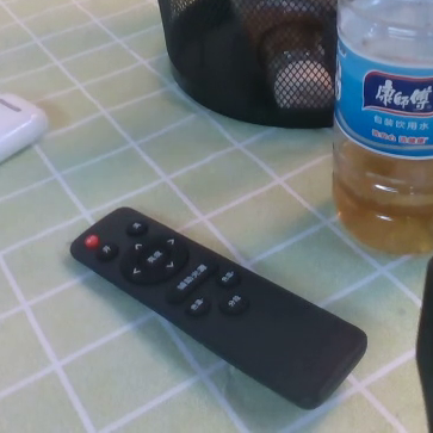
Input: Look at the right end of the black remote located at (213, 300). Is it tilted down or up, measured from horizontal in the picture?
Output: down
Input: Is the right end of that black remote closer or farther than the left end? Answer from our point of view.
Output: closer
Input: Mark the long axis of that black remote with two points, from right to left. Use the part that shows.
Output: (346, 386) and (87, 220)
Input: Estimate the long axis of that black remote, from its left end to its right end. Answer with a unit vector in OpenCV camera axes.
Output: (0.71, 0.38, -0.59)
